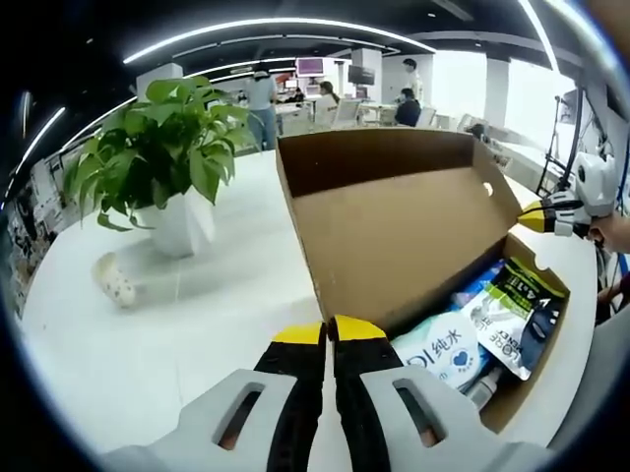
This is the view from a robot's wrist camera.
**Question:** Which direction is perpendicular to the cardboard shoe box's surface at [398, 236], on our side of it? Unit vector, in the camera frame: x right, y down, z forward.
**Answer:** (0.05, -0.45, -0.89)

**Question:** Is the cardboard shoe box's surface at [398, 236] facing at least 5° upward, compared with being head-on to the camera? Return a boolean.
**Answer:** true

